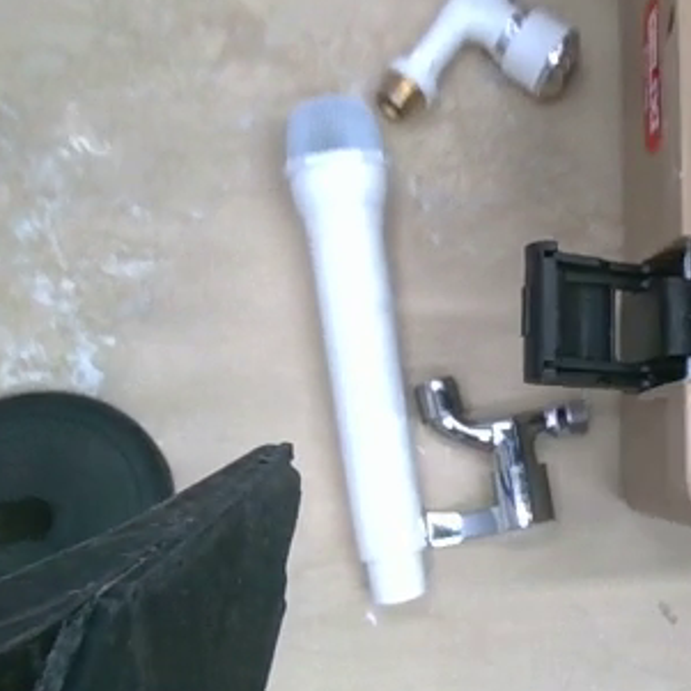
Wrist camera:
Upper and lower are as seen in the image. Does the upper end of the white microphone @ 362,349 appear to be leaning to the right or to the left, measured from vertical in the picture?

left

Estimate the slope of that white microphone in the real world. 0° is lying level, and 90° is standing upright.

5 degrees

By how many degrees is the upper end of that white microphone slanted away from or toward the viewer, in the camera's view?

away by 1 degree

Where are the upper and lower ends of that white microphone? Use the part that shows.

324,97 and 401,602

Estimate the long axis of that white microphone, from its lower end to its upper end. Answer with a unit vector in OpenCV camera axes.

x=-0.15, y=-0.99, z=0.02

